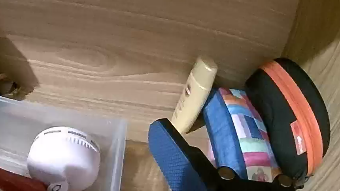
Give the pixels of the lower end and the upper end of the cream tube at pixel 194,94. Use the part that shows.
177,131 and 209,57
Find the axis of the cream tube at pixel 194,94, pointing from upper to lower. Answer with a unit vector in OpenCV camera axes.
[-0.30, 0.78, 0.54]
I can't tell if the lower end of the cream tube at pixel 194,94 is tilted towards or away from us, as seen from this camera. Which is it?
Away from us
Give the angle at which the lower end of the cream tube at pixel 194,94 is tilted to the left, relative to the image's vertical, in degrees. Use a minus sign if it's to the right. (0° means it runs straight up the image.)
23
